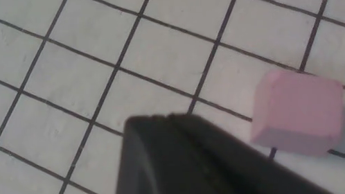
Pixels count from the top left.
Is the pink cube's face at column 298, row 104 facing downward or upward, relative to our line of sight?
Up

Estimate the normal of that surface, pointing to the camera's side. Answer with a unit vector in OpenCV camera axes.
x=0.04, y=-0.32, z=-0.95

